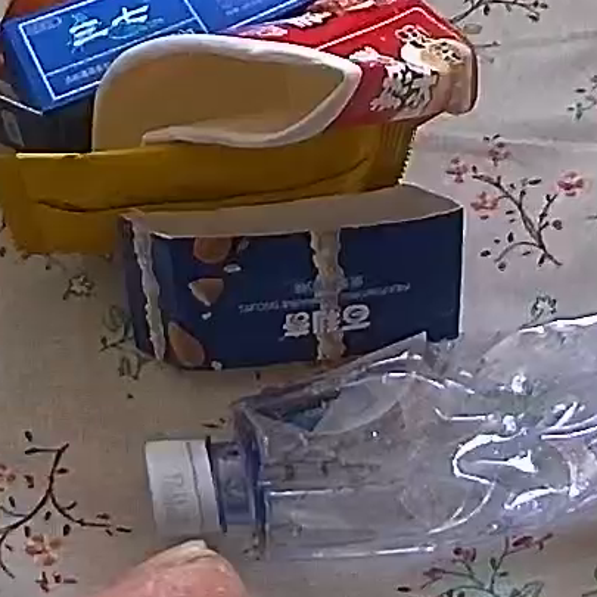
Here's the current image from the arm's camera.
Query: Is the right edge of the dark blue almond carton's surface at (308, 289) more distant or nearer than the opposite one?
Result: more distant
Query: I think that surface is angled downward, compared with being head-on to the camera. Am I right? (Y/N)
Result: Y
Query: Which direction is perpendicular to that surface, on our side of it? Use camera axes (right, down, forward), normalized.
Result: [0.16, 0.58, -0.80]
